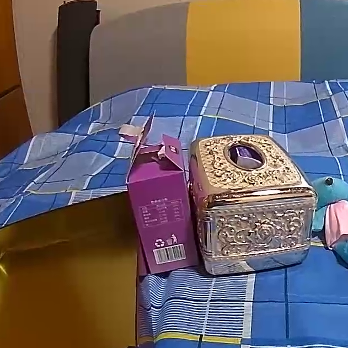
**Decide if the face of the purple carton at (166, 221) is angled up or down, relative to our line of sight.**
Down

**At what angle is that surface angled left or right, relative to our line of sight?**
4 degrees right

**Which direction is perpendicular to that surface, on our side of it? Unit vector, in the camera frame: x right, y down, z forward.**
[0.06, 0.37, -0.93]

